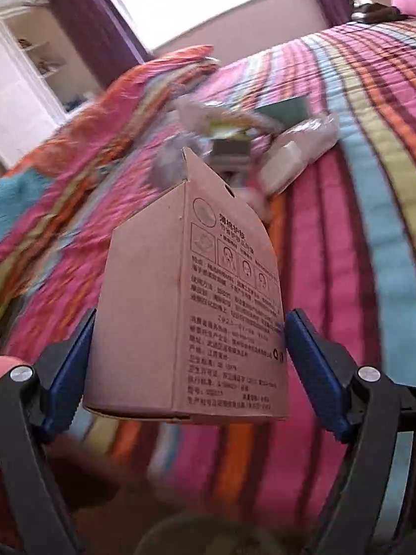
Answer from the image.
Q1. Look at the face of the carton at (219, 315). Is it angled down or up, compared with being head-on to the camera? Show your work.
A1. Normal (right, down, forward): x=0.76, y=-0.30, z=-0.58
Result: up

